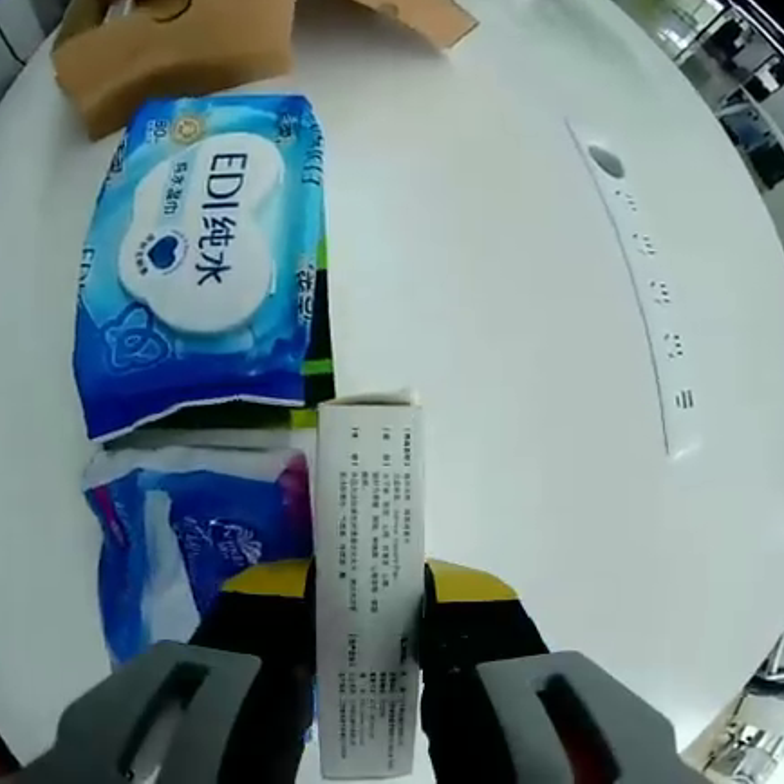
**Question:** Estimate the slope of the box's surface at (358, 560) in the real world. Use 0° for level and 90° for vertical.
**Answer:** 10°

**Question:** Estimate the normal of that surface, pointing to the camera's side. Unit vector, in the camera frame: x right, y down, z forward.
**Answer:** x=0.08, y=-0.25, z=-0.96

